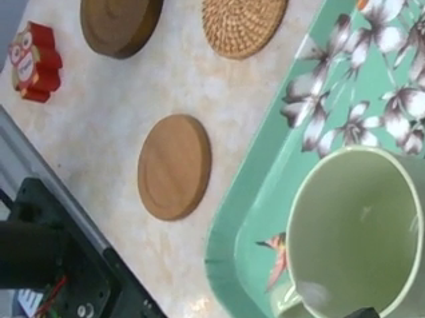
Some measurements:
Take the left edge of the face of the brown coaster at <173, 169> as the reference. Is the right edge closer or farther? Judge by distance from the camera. closer
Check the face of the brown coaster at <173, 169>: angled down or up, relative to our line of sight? up
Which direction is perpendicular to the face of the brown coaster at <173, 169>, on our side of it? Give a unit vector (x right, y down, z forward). x=-0.83, y=-0.14, z=-0.55
